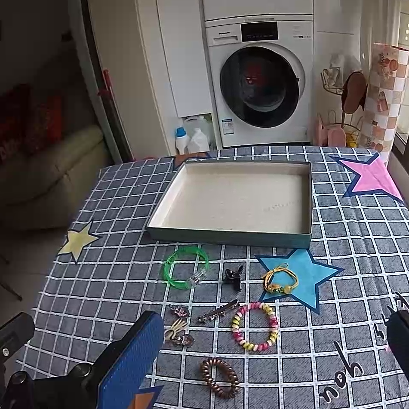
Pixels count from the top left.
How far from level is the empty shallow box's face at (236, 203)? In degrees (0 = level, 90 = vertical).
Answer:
0°
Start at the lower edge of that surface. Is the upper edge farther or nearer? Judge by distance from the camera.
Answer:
farther
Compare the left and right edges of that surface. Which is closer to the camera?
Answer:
the right edge
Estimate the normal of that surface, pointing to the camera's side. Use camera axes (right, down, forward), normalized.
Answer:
[-0.22, -0.74, -0.63]
